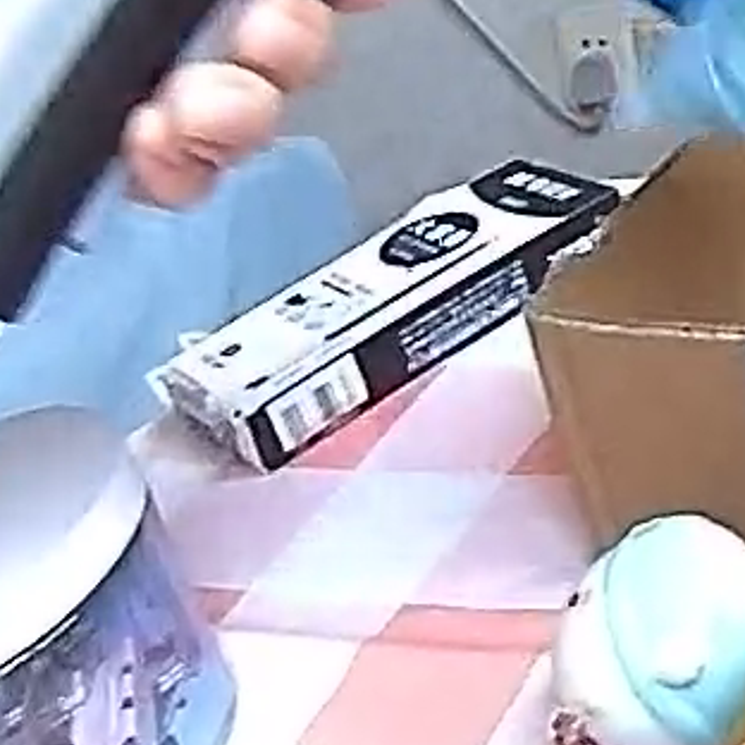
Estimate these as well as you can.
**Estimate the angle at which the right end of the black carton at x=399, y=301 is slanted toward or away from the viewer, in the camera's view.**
Away by 24°.

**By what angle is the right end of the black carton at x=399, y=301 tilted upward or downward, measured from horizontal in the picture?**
Up by 34°.

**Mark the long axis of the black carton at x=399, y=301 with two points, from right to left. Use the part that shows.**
x=622, y=160 and x=185, y=451

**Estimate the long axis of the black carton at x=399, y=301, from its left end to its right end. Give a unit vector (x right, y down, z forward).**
(0.78, -0.50, 0.37)

